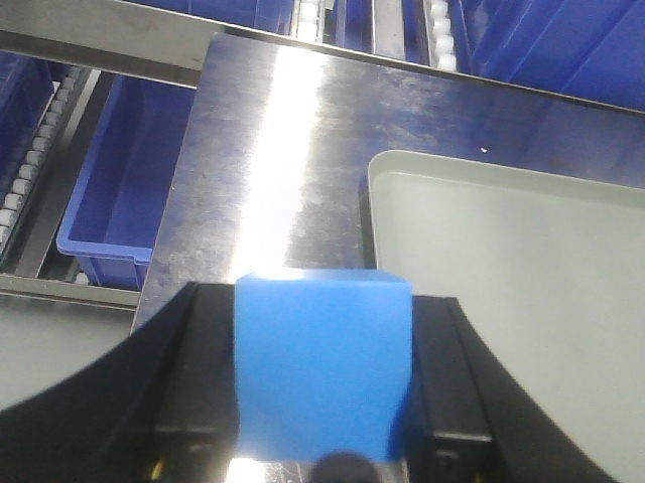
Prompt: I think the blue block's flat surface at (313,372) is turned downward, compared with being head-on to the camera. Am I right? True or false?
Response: True.

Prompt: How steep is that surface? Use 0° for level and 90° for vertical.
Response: 44 degrees.

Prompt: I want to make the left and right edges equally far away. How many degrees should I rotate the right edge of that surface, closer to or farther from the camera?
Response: Turn it 1 degree closer to the camera.

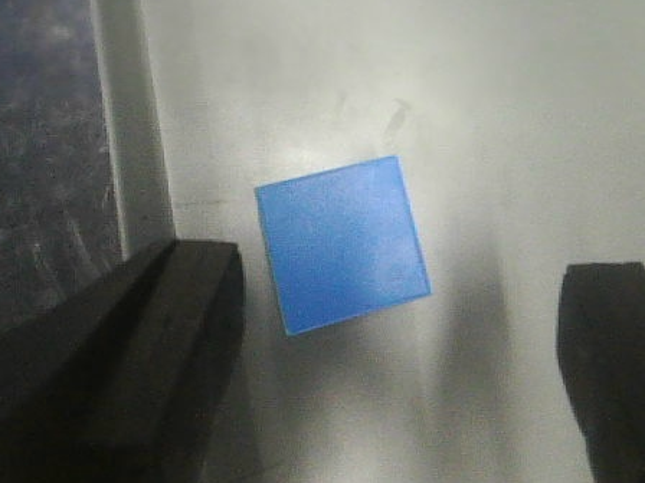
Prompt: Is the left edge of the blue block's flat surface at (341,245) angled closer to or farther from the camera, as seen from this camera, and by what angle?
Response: 3 degrees closer to the camera.

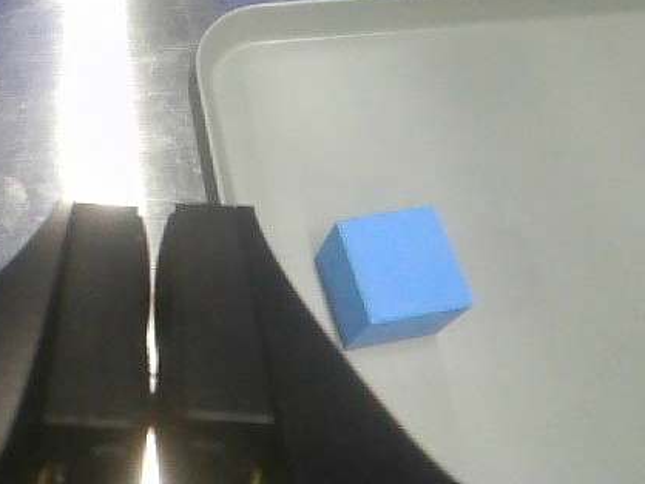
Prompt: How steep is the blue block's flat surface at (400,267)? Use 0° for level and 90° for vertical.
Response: 3 degrees.

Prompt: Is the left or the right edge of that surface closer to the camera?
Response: The left edge.

